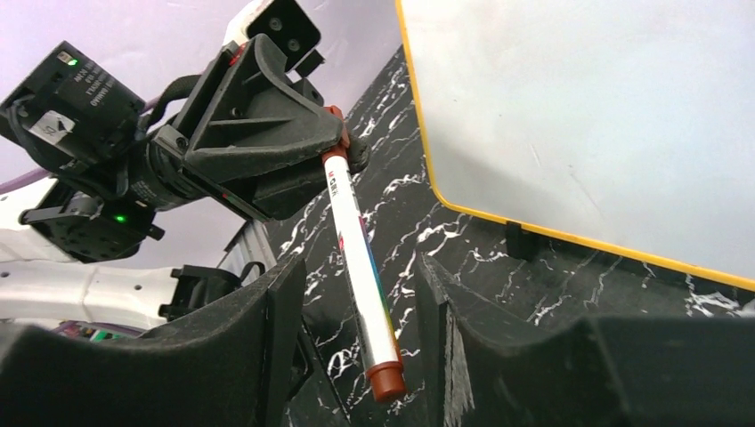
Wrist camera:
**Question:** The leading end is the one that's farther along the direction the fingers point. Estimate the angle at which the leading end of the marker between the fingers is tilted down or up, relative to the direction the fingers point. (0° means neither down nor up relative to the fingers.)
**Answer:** 4 deg down

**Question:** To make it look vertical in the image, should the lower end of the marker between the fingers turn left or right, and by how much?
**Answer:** turn it 14 deg left

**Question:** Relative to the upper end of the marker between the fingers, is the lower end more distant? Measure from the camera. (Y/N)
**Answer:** N

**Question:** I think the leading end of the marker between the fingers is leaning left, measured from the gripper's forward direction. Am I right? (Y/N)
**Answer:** Y

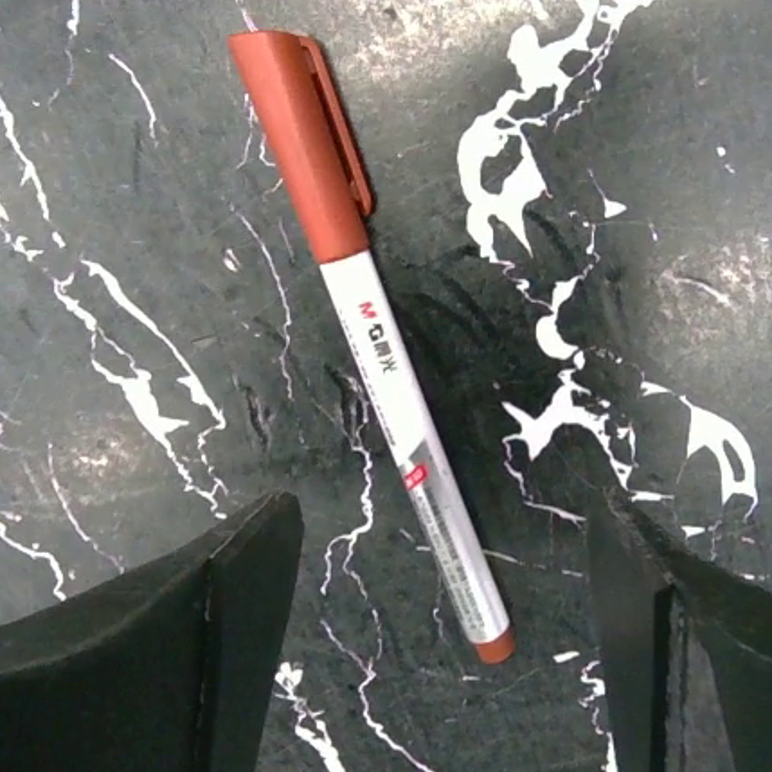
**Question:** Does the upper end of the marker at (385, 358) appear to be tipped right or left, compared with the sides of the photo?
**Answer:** left

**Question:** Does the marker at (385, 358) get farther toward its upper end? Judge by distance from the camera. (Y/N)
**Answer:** N

